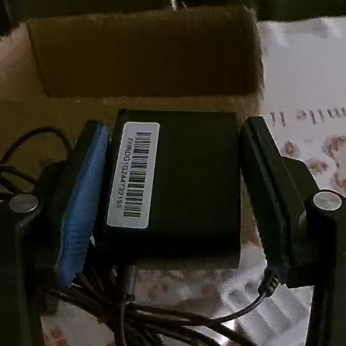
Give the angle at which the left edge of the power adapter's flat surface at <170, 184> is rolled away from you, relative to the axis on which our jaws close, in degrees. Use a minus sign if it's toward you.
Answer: 3
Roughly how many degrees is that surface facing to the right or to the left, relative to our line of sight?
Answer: to the left by 4 degrees
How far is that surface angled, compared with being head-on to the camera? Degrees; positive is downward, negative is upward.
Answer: -30
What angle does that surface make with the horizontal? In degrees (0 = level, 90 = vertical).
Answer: 12 degrees
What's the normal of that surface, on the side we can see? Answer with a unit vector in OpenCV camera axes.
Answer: [-0.05, -0.52, -0.85]
